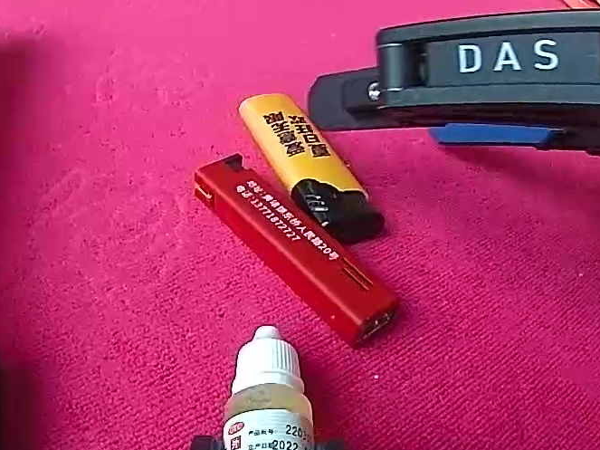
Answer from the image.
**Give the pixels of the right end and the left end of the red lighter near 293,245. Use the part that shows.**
380,331 and 204,161

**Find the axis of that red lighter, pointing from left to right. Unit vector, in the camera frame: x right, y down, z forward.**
x=0.64, y=0.60, z=-0.49

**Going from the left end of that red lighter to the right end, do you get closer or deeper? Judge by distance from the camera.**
closer

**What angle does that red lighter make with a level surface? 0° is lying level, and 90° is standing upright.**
1°

